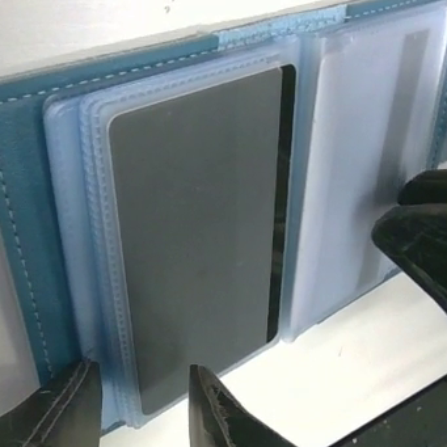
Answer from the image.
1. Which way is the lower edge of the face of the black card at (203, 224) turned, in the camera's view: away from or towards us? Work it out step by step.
Normal (right, down, forward): (0.66, 0.33, -0.68)
Result: Away.
